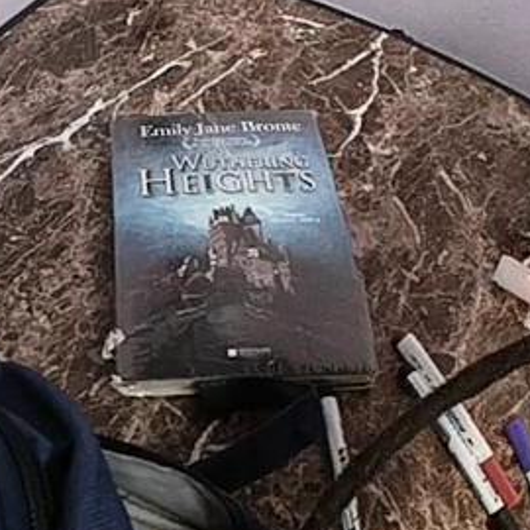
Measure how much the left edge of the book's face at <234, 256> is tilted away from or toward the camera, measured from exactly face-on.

3° toward

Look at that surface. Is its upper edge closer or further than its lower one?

further

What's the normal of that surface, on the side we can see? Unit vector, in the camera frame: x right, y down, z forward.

x=0.08, y=-0.59, z=-0.80

